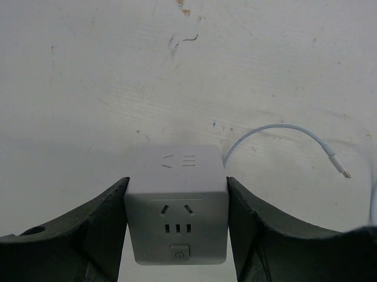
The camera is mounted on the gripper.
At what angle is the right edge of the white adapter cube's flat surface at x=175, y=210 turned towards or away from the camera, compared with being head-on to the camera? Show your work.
Normal (right, down, forward): [0.00, 0.34, -0.94]
Result: 3 degrees towards.

